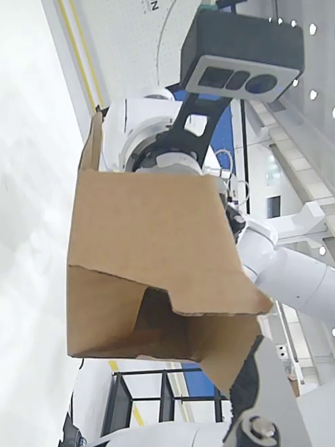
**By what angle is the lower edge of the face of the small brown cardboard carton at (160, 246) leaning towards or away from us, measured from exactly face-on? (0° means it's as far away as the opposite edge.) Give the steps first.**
Normal (right, down, forward): (0.21, -0.81, -0.54)
Result: towards us by 52°

